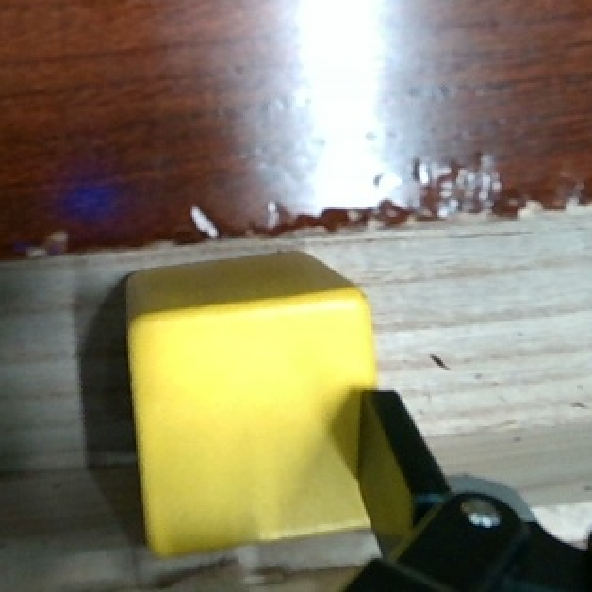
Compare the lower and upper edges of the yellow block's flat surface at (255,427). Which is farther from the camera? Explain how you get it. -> Normal (right, down, forward): x=0.21, y=0.19, z=-0.96
Result: Lower
